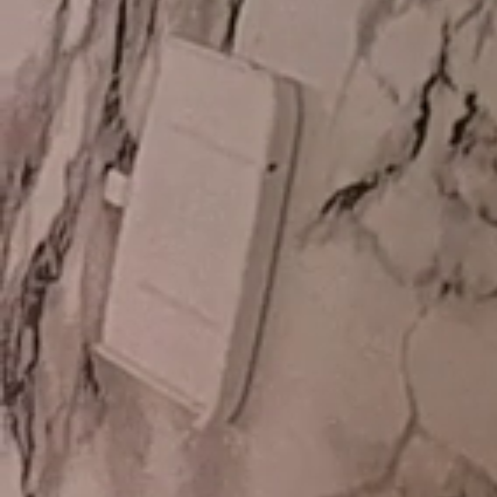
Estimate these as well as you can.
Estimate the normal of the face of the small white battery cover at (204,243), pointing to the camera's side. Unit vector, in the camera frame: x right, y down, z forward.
(-0.74, -0.08, -0.67)

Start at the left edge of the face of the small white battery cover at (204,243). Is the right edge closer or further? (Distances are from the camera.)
Closer.

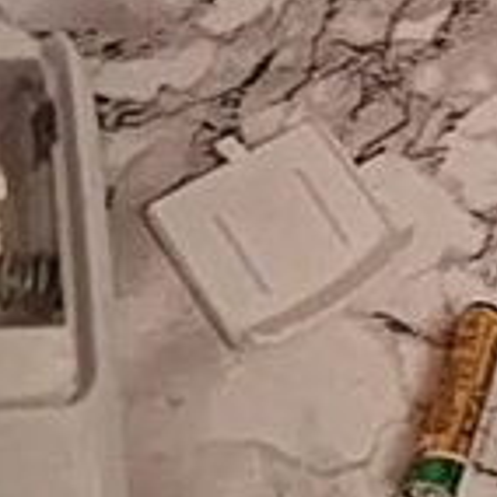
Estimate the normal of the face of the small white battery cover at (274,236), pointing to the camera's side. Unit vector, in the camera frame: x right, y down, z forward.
(0.44, -0.41, -0.80)

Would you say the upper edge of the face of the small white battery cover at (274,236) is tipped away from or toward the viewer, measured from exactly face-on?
Away from the viewer.

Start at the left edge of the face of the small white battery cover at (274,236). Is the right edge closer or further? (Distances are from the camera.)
Further.

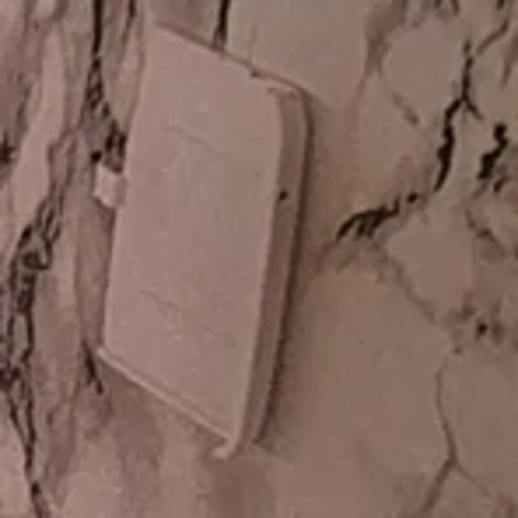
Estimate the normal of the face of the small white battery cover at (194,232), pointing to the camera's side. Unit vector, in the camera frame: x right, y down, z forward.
(-0.68, 0.12, -0.72)

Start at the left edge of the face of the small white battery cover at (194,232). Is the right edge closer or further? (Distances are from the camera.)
Closer.

